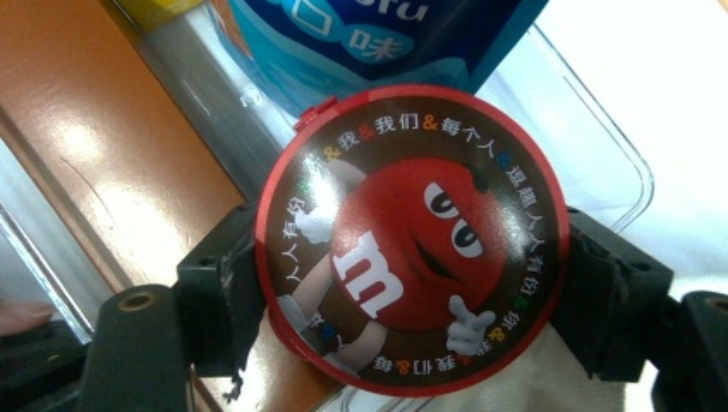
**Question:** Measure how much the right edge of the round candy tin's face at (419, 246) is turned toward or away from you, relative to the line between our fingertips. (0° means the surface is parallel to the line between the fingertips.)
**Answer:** 1 degree toward.

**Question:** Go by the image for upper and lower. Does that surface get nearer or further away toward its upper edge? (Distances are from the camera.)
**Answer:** Nearer.

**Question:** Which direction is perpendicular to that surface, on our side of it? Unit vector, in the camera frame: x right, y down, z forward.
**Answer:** [-0.01, 0.07, -1.00]

